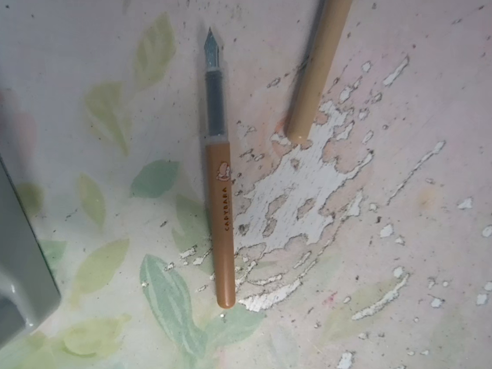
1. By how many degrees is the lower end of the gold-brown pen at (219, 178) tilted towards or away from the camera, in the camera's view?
3° away from the camera
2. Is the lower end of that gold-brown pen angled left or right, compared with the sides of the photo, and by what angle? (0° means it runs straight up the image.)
3° right
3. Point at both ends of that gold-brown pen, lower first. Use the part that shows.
(226, 308) and (210, 29)
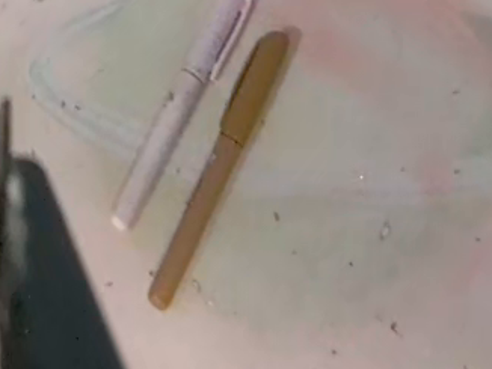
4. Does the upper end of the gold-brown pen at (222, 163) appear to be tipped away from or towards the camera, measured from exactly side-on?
Away from the camera
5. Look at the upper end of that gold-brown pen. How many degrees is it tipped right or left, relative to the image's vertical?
25° right
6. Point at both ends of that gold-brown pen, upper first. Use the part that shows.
(283, 27) and (156, 307)
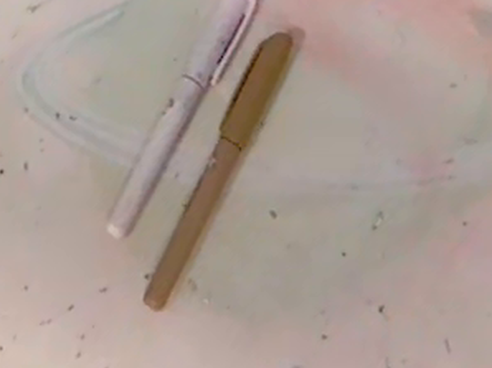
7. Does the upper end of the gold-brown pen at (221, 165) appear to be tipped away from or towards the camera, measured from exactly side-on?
Away from the camera
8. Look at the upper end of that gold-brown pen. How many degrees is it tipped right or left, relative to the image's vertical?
26° right
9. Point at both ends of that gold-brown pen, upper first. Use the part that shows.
(287, 28) and (151, 309)
